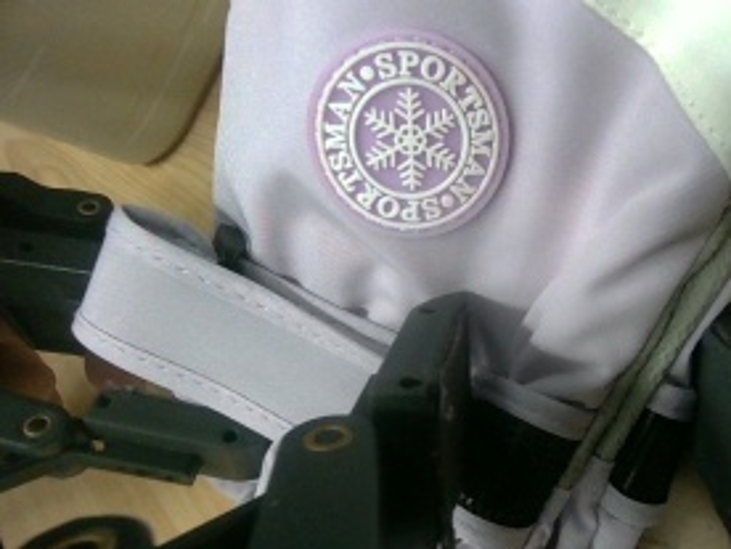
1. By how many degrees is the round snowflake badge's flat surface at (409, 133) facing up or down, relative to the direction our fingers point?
2 degrees down.
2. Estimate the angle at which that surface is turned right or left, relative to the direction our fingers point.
11 degrees left.
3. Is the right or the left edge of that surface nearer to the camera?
Right.
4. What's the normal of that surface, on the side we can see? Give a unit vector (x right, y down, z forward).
x=-0.42, y=0.26, z=-0.87
